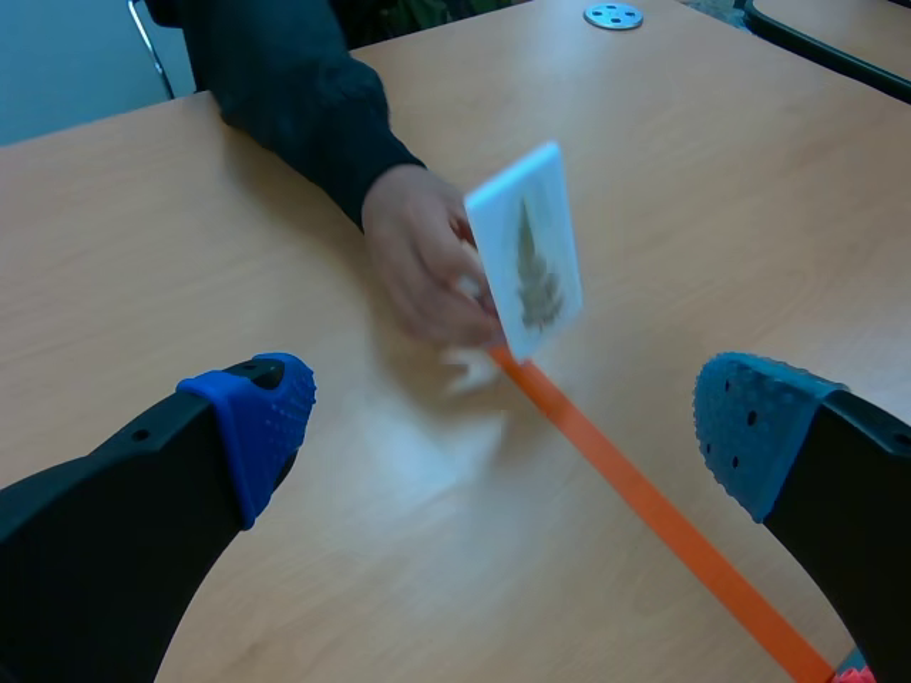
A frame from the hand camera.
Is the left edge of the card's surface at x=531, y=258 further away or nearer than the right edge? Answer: Nearer.
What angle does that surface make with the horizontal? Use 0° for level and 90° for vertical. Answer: 72°.
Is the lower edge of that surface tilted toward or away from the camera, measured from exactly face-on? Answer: Away.
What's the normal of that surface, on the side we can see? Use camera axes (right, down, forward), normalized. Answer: (0.62, 0.39, -0.68)
